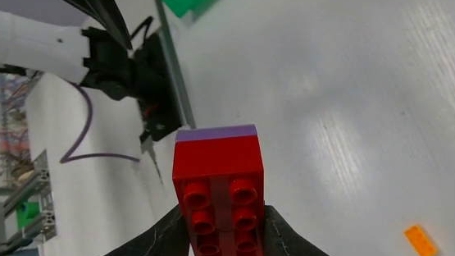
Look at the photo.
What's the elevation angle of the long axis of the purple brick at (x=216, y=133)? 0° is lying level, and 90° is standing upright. 38 degrees
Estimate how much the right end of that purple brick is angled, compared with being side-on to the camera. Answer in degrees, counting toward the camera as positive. 2
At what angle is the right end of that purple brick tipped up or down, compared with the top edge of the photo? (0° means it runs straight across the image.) Up by 5 degrees
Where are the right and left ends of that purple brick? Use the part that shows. (x=256, y=130) and (x=175, y=136)
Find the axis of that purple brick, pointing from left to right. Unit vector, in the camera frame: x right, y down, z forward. (1.00, -0.08, 0.00)
